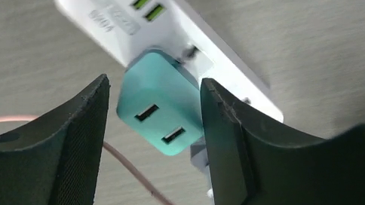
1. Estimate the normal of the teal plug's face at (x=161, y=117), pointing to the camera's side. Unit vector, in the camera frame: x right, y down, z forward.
(0.12, 0.62, -0.78)
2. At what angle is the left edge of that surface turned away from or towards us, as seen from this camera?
towards by 5°
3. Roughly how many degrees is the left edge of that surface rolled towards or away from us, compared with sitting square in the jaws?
towards by 3°
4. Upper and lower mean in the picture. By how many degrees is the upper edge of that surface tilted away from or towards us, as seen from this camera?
towards by 41°
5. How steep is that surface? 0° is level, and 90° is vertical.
7°
